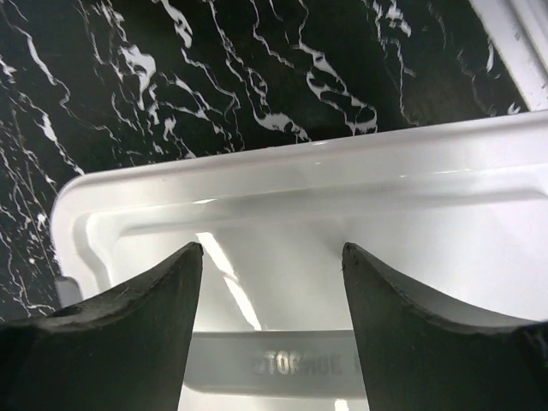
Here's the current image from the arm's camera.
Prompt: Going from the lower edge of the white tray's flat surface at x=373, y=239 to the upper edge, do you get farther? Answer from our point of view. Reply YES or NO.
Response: NO

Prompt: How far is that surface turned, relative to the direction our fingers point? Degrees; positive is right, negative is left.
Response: -16

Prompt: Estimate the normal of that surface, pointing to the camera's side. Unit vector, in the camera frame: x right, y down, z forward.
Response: (-0.23, 0.16, -0.96)

